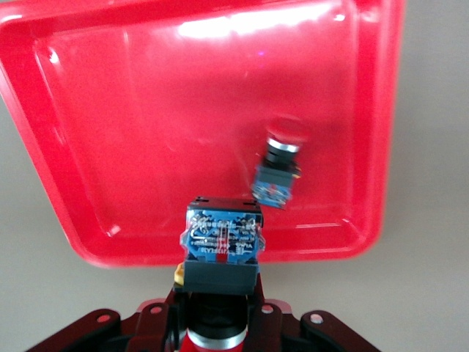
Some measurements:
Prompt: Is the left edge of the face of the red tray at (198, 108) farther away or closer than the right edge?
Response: Farther away

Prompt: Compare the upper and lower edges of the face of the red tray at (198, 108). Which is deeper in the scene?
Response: The lower edge

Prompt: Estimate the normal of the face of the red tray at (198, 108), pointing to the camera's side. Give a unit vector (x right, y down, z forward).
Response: x=-0.09, y=0.42, z=-0.91

